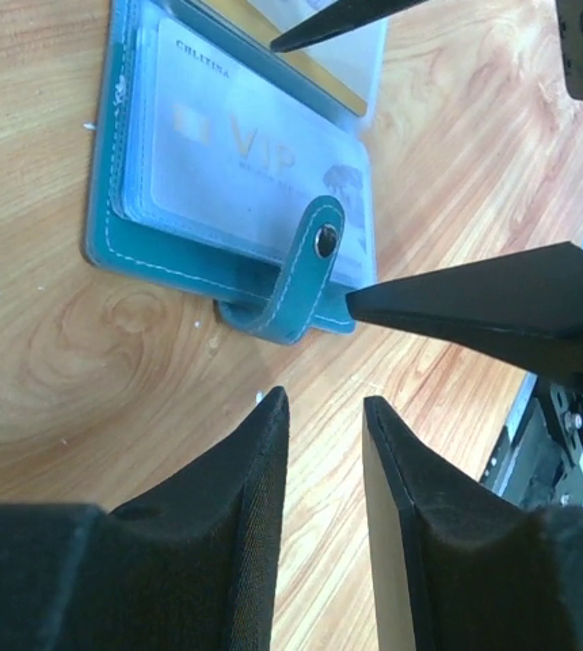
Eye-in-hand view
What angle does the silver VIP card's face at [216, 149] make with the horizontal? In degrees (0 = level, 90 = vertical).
1 degree

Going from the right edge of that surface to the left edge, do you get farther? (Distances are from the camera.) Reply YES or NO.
NO

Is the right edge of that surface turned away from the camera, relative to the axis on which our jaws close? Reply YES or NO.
YES

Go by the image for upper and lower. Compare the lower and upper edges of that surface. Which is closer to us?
The lower edge

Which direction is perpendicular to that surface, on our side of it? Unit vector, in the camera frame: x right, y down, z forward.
x=0.74, y=-0.12, z=-0.66

